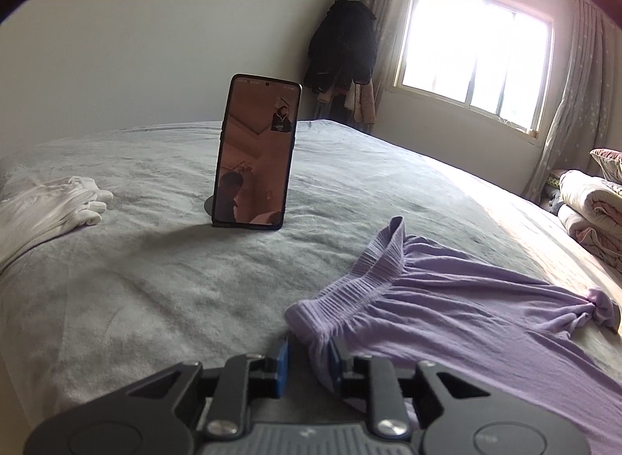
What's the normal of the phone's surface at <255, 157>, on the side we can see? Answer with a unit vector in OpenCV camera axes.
[0.30, 0.15, -0.94]

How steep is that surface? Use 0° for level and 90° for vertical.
72 degrees.

